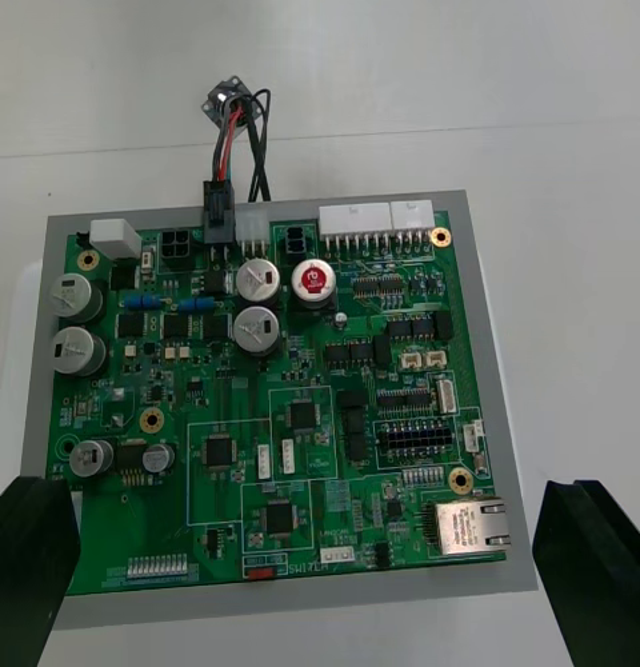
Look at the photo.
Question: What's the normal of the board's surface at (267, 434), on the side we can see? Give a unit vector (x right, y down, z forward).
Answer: (0.01, -0.16, -0.99)

